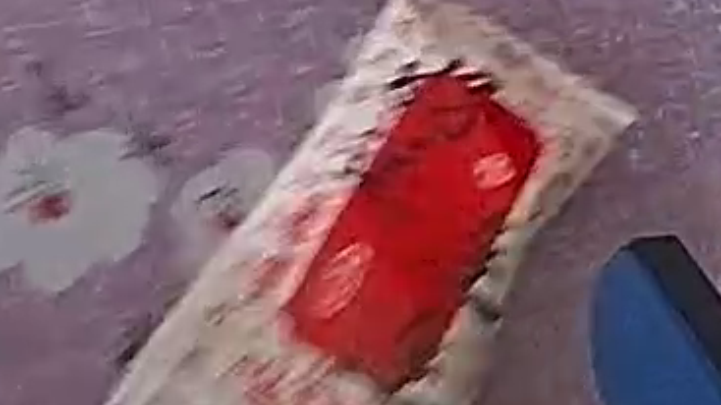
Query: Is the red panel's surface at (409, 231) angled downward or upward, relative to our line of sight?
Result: up
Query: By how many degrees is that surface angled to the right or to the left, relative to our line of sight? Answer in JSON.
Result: {"direction": "right", "degrees": 17}
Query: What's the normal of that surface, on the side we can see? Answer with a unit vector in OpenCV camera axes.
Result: (0.24, -0.39, -0.89)
